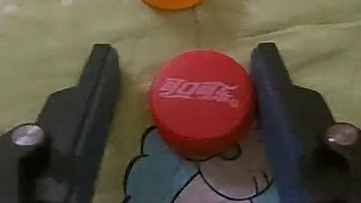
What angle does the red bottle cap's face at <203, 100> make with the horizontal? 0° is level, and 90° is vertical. 3 degrees.
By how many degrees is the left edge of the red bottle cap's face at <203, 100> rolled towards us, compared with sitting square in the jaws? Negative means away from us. -3
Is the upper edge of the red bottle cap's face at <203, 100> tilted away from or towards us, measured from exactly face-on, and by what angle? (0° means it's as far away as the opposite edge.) 21 degrees away.
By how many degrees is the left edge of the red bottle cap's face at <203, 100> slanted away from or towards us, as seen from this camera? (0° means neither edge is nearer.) 0 degrees.
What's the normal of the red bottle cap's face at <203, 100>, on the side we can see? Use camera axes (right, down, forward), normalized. [-0.04, -0.36, -0.93]
